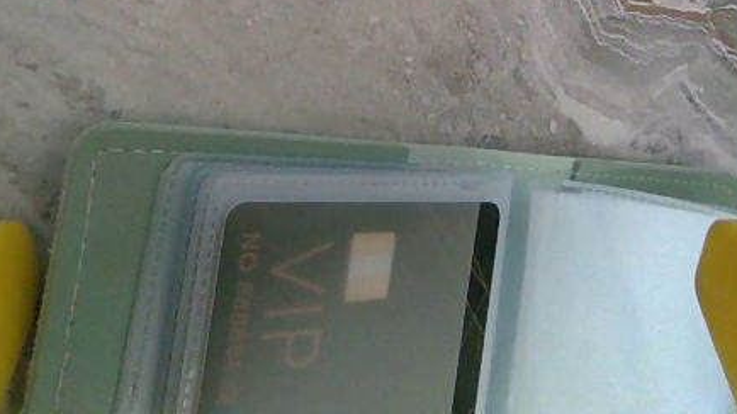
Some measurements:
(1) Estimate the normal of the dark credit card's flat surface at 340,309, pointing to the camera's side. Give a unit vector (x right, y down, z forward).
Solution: (0.50, 0.27, -0.82)
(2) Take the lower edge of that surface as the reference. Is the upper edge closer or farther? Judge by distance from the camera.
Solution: Closer.
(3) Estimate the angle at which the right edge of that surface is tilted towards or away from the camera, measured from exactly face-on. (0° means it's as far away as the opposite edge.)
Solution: 30 degrees away from the camera.
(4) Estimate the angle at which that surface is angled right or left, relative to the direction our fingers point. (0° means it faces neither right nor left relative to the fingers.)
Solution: 32 degrees right.
